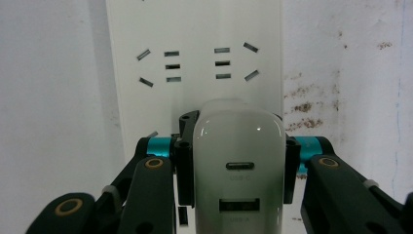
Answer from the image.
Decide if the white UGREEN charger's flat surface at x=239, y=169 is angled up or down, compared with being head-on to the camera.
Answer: Down.
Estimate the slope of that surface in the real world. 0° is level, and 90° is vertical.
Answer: 2°.
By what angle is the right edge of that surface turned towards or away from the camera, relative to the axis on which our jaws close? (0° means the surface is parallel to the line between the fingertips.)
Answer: Towards the camera by 2°.
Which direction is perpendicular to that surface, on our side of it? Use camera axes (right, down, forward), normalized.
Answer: x=-0.04, y=0.11, z=-0.99
